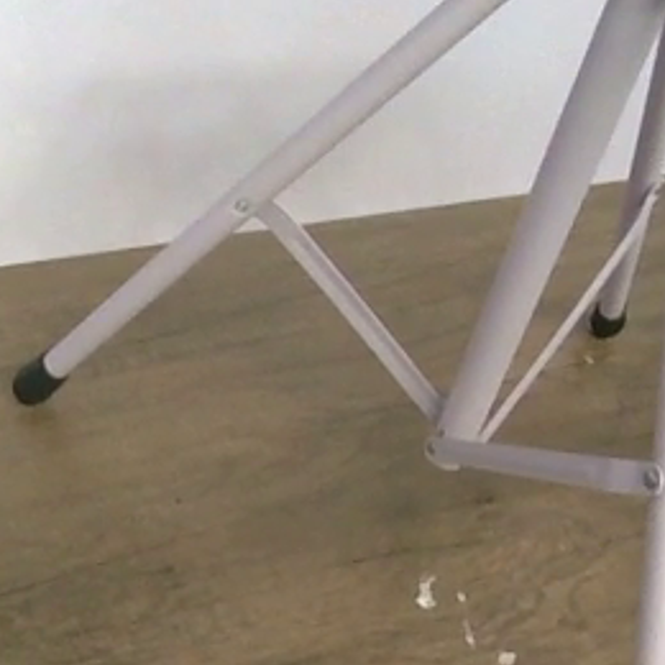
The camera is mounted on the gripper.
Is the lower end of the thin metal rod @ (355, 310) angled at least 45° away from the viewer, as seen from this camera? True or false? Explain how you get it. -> Ends: lower (440, 412); upper (267, 205)
Axis, upper to lower (right, down, forward): x=0.62, y=0.70, z=0.36
Result: False.
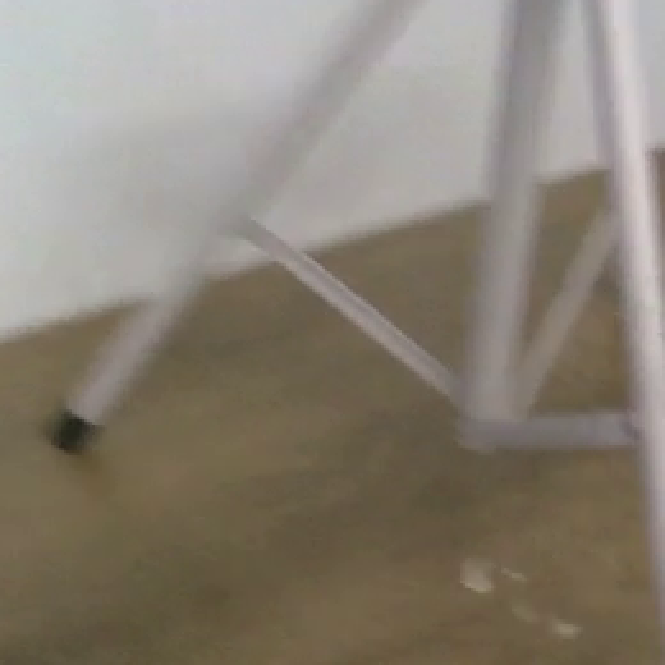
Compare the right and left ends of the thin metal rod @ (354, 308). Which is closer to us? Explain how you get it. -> Ends: right (456, 391); left (247, 222)
Axis, left to right (right, down, forward): x=0.76, y=0.59, z=0.28
Result: The left end.
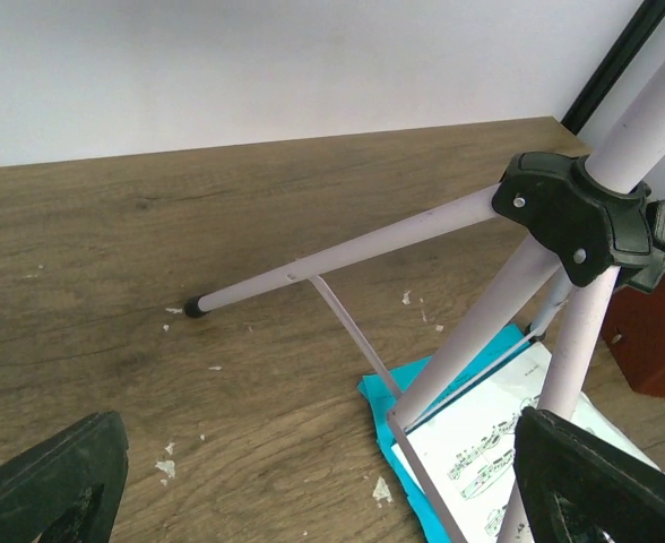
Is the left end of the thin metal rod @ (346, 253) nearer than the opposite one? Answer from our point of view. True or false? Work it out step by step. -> Ends: left (198, 306); right (501, 198)
Axis, right to left (right, down, forward): x=-0.70, y=0.23, z=0.68
Result: False.
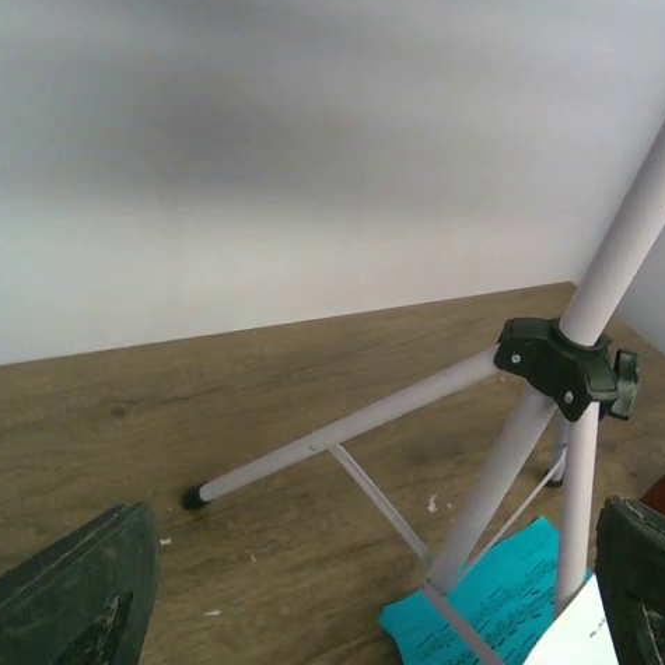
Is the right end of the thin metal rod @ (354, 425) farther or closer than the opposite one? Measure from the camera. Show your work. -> Ends: right (501, 358); left (199, 495)
Axis, left to right (right, down, forward): x=0.67, y=-0.41, z=-0.62
Result: Closer.
